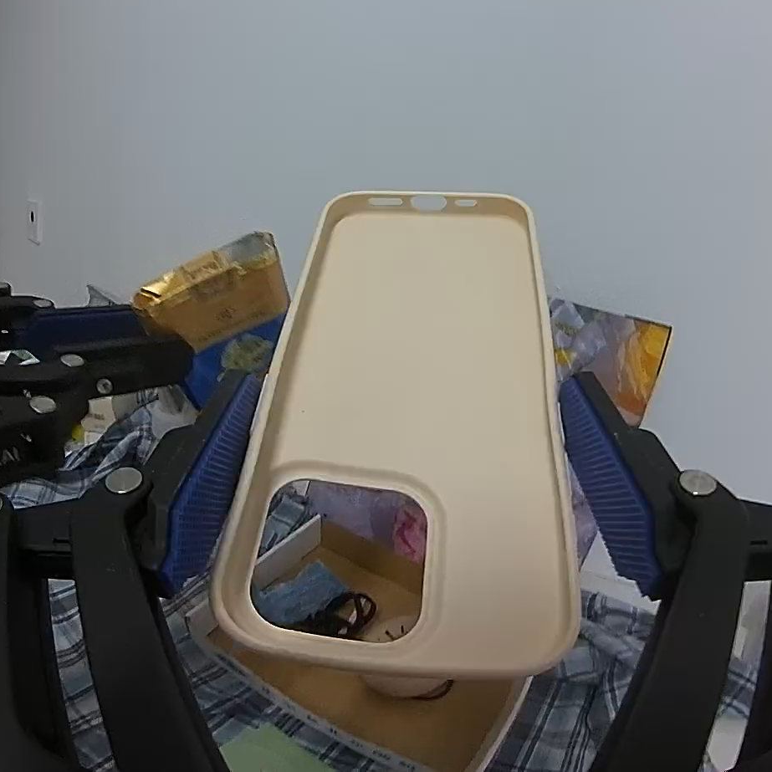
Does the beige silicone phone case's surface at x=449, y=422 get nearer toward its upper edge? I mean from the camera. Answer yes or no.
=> no
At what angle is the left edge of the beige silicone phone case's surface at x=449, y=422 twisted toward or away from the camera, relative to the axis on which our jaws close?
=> 1 degree toward
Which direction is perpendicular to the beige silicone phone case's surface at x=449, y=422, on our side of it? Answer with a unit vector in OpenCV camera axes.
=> x=0.00, y=-0.54, z=-0.84
